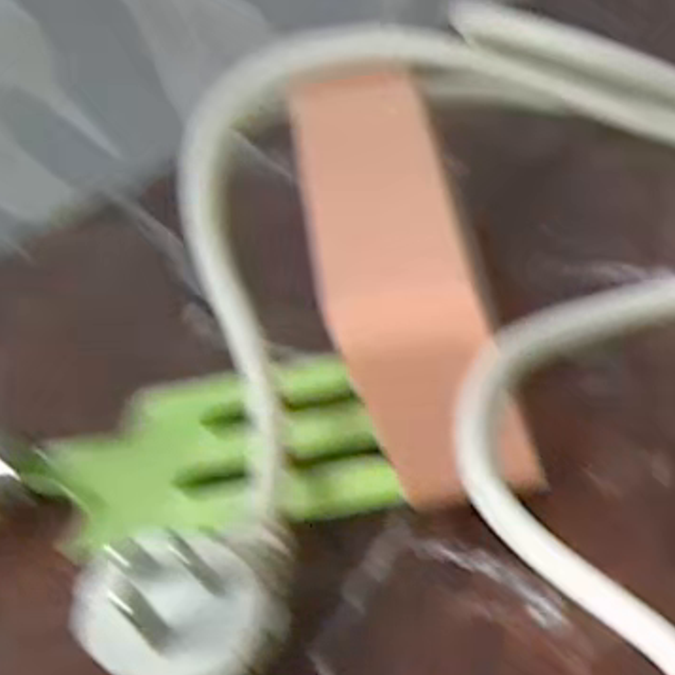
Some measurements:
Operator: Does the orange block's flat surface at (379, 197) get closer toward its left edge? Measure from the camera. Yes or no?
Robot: no
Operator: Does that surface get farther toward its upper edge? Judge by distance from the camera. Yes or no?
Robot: yes
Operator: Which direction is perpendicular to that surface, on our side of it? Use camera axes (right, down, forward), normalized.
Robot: (-0.40, -0.80, -0.44)
